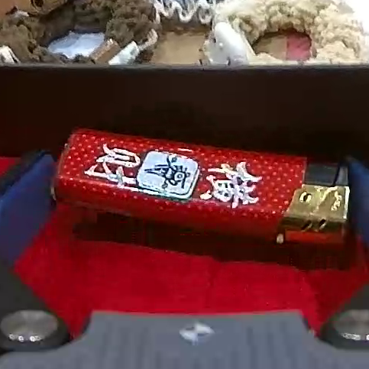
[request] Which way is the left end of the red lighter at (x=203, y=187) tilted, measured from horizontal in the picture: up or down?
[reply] up
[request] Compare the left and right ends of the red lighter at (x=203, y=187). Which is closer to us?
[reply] right
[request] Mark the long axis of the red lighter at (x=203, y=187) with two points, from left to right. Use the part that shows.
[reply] (x=58, y=158) and (x=348, y=209)
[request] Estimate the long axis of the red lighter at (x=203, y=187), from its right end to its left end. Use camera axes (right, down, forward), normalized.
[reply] x=-0.96, y=-0.18, z=0.21
